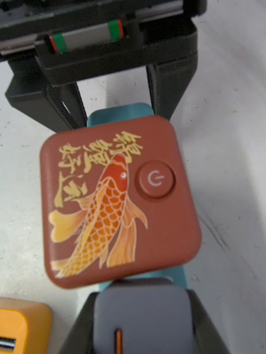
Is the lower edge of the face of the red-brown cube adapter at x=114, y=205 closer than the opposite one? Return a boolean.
true

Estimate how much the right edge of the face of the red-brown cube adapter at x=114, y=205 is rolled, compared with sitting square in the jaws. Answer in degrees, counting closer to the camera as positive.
1

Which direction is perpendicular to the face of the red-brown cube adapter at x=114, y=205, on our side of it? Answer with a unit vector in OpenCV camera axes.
[-0.06, -0.32, -0.95]

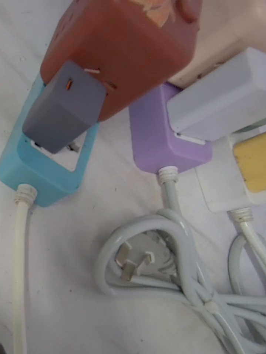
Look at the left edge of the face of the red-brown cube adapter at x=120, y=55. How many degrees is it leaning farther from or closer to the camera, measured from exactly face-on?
4 degrees farther

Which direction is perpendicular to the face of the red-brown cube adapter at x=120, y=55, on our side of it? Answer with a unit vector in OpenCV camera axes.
[-0.07, 0.74, -0.67]

